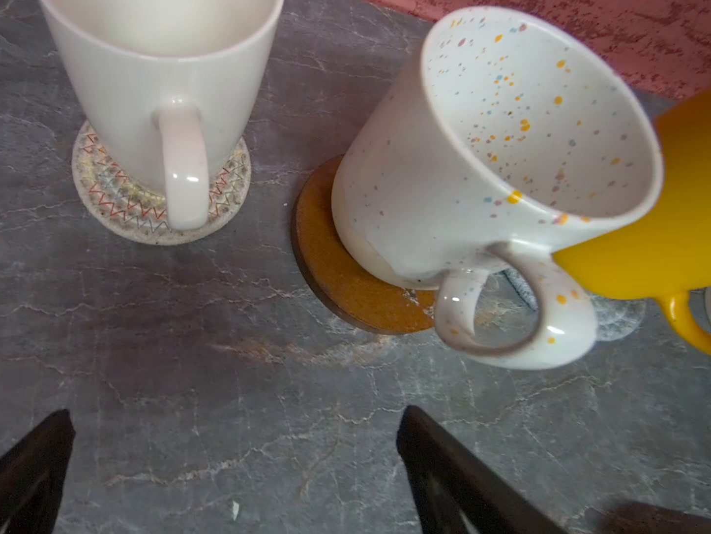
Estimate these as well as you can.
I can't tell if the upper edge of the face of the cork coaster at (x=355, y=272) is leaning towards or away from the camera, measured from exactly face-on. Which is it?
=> away
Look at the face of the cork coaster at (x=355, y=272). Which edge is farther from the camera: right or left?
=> right
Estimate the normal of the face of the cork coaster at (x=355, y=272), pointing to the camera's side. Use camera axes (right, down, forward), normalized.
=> [0.45, -0.32, -0.84]
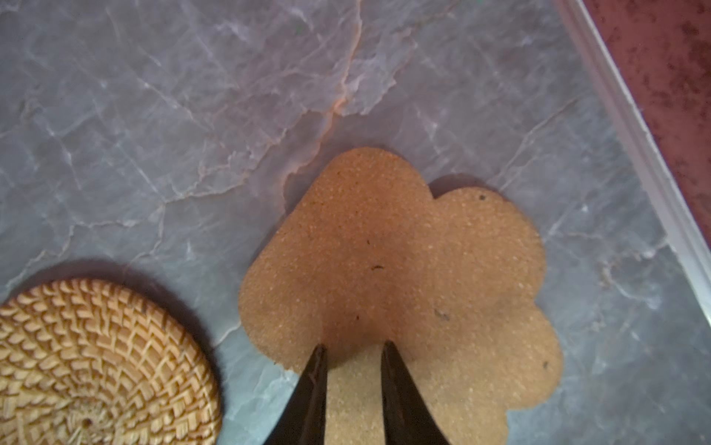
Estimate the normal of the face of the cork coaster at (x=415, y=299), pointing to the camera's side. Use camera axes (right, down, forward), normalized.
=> [0.02, 0.03, -1.00]
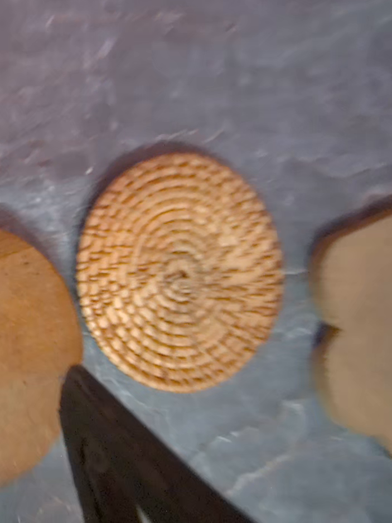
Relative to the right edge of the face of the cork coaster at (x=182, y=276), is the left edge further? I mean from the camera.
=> nope
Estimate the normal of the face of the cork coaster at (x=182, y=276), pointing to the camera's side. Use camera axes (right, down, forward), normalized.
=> [0.71, 0.12, -0.69]
